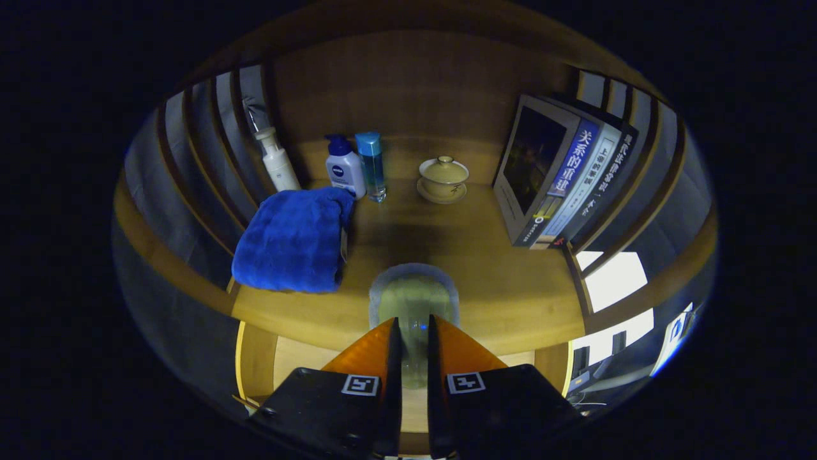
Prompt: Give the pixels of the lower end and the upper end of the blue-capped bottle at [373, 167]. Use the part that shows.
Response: [379, 202] and [367, 132]

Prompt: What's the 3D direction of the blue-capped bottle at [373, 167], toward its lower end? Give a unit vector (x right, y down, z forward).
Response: (0.02, 0.59, 0.80)

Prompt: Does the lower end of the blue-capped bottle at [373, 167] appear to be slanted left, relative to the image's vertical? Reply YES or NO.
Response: NO

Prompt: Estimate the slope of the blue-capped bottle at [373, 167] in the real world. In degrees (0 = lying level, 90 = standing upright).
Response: 88°

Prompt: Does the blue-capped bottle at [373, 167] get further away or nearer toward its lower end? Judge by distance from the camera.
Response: Further away

